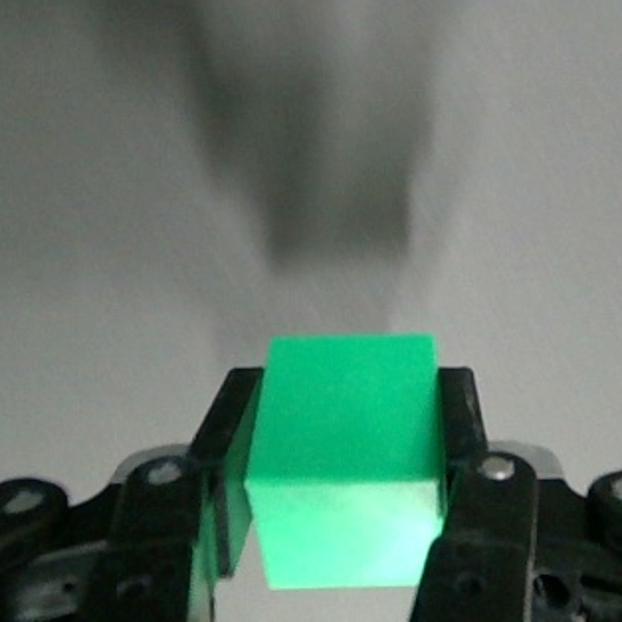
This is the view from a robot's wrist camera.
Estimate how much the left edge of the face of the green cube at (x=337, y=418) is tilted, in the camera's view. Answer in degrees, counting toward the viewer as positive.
-2
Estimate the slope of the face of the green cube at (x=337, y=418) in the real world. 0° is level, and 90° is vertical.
88 deg
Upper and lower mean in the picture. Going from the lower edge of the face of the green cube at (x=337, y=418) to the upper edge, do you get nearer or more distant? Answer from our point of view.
More distant
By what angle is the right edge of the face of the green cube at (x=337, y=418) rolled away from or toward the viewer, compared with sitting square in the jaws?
3 deg away
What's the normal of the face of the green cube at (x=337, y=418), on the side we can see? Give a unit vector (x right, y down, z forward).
(-0.04, -0.72, -0.69)
